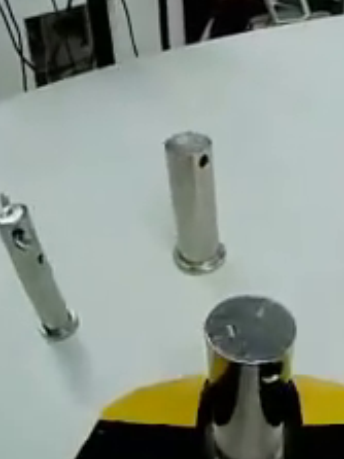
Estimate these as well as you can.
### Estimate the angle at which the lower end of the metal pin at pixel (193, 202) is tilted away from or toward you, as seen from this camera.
Away by 36°

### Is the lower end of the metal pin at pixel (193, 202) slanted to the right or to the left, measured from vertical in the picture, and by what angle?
Right by 5°

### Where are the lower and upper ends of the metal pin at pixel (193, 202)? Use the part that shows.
(200, 273) and (187, 132)

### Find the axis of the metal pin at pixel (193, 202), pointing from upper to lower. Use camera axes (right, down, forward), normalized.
(0.10, 0.78, 0.61)

